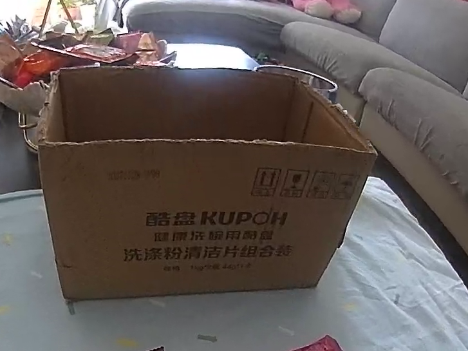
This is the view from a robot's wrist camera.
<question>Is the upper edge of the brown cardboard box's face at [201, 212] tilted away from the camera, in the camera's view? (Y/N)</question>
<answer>N</answer>
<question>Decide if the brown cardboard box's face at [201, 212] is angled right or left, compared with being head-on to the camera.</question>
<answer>Right</answer>
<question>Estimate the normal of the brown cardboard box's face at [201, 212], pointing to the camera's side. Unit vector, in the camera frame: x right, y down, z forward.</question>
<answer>(0.24, 0.57, -0.79)</answer>
